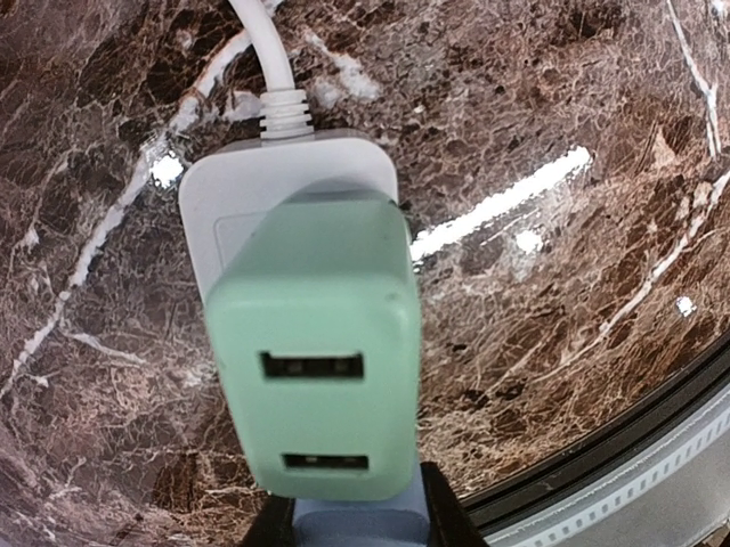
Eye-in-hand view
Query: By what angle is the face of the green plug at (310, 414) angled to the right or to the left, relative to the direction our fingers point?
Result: 2 degrees to the left
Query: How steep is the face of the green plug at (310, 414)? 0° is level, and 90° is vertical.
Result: 6 degrees
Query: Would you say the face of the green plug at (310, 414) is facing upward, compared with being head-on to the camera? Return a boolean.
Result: false
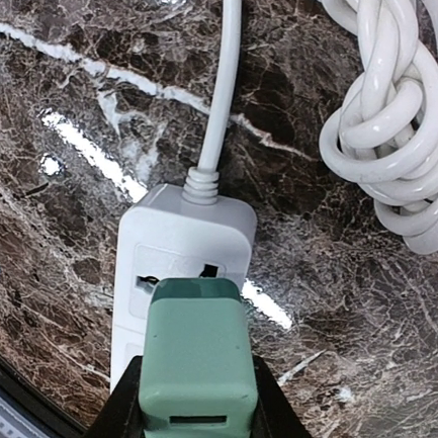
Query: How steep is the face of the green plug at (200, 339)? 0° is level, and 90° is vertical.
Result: 83 degrees
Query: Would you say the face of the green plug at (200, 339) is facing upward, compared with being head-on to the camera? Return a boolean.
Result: true
